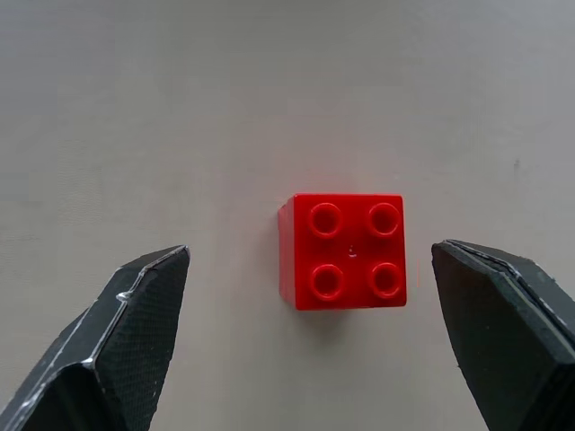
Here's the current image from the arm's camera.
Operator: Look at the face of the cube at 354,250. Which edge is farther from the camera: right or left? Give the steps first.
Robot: Normal (right, down, forward): [0.12, -0.08, -0.99]
Result: right
